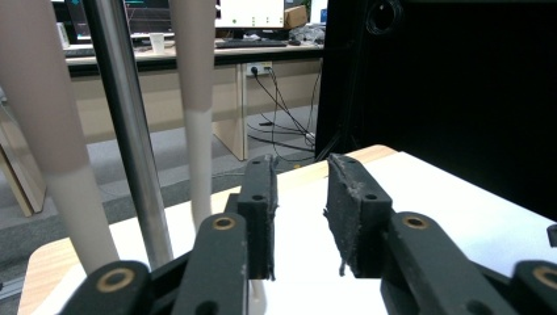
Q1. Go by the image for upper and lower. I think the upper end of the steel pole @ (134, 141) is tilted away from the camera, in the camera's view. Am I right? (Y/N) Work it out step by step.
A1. Ends: upper (103, 0); lower (162, 265)
Axis, lower to upper (right, down, forward): x=0.03, y=-0.89, z=-0.46
Result: N

